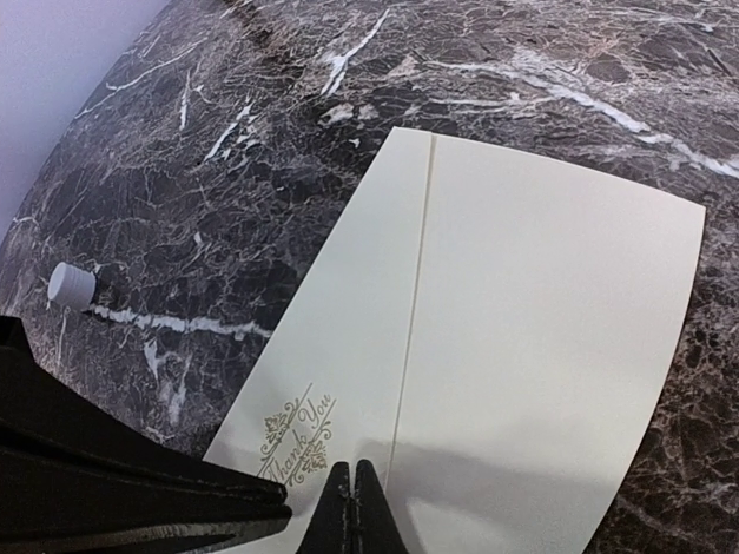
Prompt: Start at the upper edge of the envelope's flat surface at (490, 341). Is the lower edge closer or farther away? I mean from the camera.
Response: Closer.

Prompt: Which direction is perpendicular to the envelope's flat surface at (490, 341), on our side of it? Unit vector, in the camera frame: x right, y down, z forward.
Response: x=-0.39, y=-0.40, z=-0.83

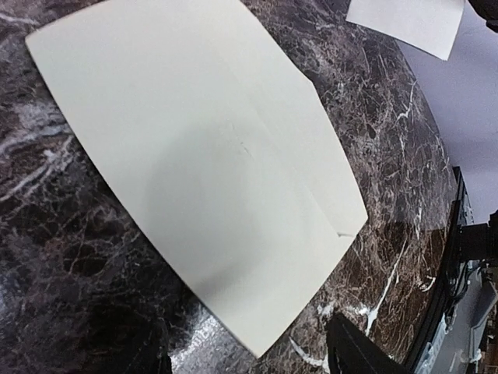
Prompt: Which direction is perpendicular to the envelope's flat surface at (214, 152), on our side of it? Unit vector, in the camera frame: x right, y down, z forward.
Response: x=0.55, y=-0.18, z=-0.82

